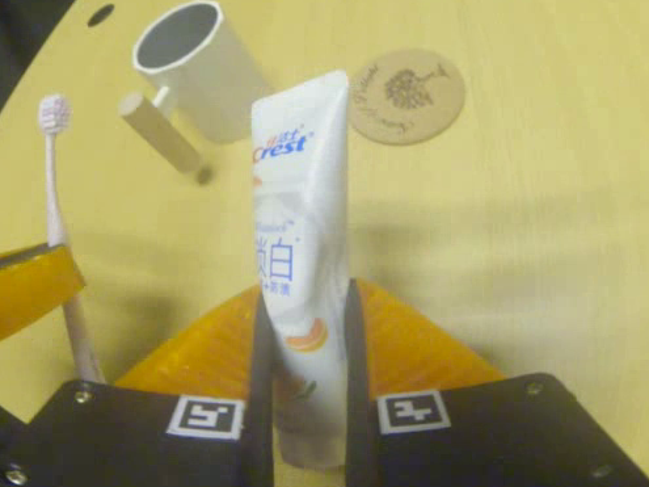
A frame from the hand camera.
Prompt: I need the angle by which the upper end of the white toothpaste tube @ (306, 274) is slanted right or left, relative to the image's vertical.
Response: 3° left

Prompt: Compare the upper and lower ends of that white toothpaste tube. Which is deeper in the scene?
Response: The lower end

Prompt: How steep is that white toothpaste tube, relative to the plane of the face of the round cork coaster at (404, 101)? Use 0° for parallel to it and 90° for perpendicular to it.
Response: 22°

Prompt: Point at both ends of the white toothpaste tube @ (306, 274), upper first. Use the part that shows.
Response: (298, 72) and (316, 469)

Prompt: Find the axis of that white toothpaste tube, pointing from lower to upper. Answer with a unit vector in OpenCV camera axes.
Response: x=-0.04, y=-0.99, z=-0.11

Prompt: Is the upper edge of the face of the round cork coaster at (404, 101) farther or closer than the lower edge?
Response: Farther

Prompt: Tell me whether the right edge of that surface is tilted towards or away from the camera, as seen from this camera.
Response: Towards the camera

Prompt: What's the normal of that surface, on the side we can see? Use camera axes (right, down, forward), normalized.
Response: x=-0.28, y=-0.26, z=-0.92

